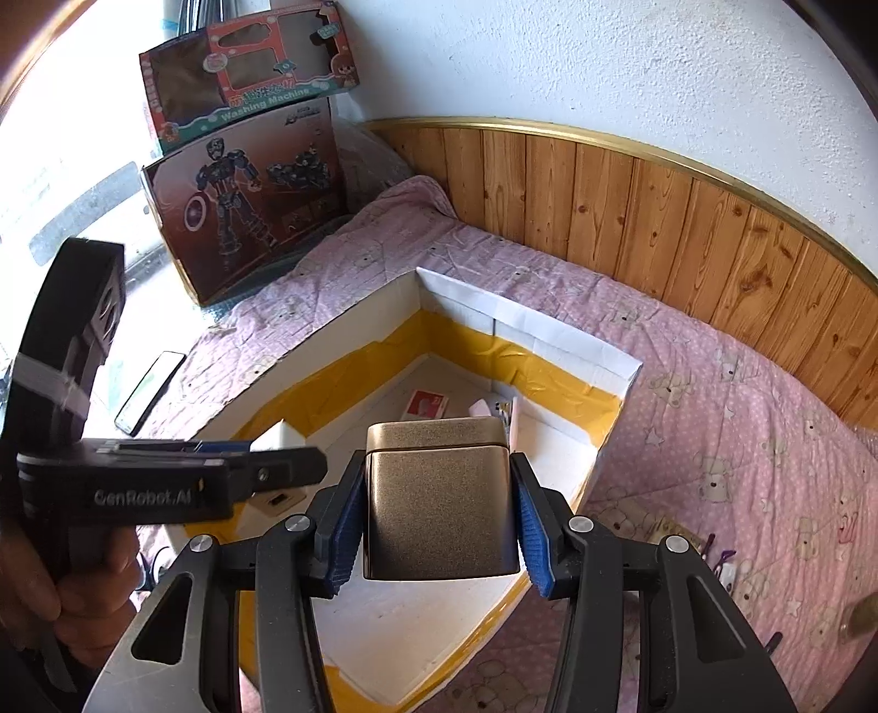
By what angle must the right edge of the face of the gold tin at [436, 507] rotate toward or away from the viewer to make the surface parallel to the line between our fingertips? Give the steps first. Normal (right, down, forward): [-0.11, -0.53, -0.84]
Line between the fingertips: [1.00, 0.00, 0.00]
Result: Turn it 6° away from the viewer
